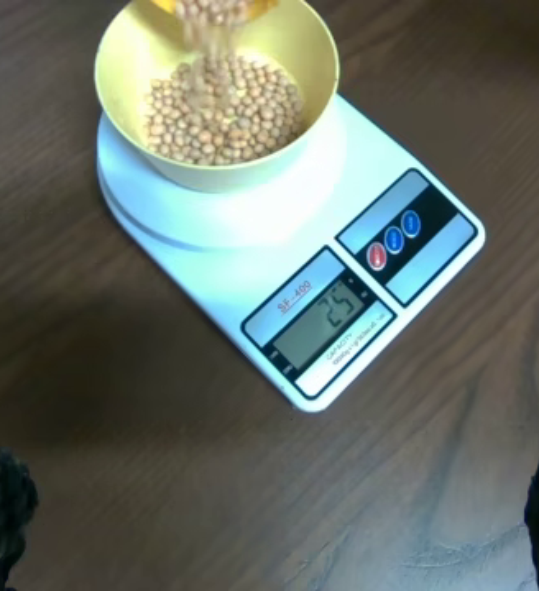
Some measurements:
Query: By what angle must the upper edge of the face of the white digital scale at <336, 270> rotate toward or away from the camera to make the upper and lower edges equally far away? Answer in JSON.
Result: {"turn": "toward", "degrees": 18}
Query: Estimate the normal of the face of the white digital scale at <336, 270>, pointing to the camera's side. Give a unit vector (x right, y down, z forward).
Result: x=0.06, y=-0.26, z=-0.96
